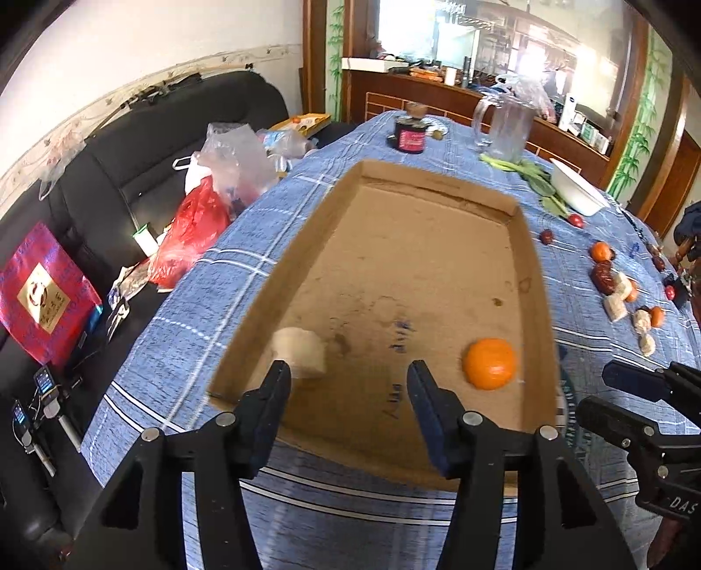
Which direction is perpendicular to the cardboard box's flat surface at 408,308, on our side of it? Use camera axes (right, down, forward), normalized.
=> [0.04, -0.64, -0.76]
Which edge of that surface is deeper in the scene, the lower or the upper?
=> The upper edge.
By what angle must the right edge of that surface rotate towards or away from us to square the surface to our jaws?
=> Turn it 1 degree towards us.
